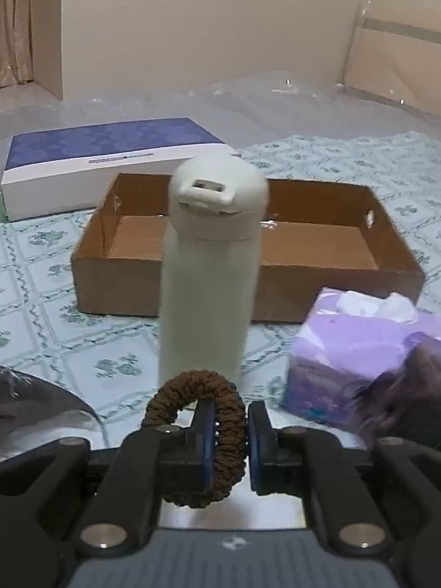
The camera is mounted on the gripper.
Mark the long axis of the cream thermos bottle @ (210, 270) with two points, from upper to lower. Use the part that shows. (220, 154) and (200, 387)
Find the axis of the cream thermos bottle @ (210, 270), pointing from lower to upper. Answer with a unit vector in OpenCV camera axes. (0.08, -0.84, -0.53)
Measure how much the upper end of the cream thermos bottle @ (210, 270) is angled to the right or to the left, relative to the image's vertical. right by 5°
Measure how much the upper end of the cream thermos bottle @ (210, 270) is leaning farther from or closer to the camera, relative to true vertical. farther by 4°
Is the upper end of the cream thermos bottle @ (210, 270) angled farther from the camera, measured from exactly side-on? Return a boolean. false
